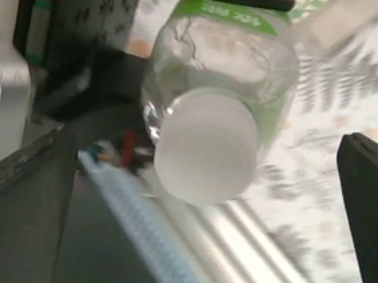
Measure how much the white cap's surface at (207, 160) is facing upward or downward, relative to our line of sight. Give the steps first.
Normal (right, down, forward): [-0.15, 0.47, -0.87]
Result: 30° down
